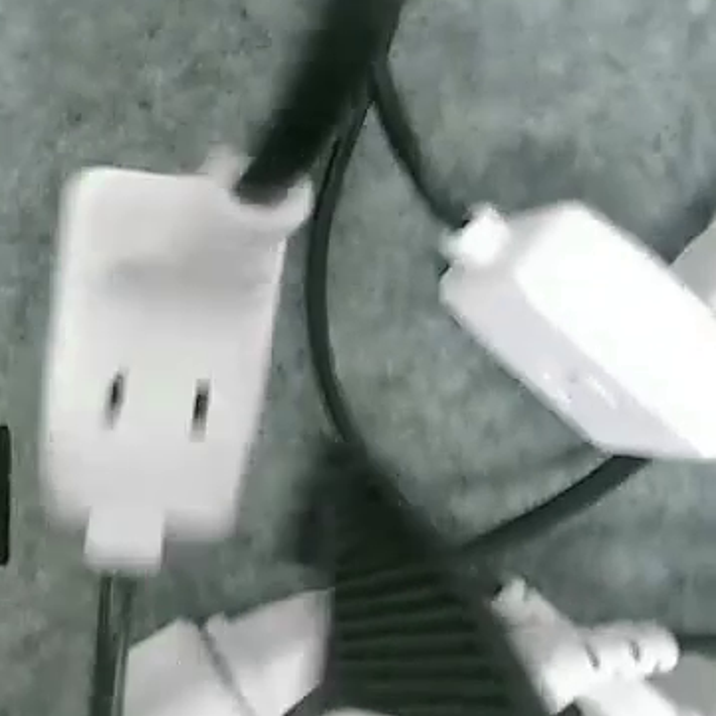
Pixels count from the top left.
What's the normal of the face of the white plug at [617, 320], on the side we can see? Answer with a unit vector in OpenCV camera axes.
x=0.15, y=0.04, z=-0.99

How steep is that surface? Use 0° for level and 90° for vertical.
11°

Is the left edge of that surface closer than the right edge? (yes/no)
Yes

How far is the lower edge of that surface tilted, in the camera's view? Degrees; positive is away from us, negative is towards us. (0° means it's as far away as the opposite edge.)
0

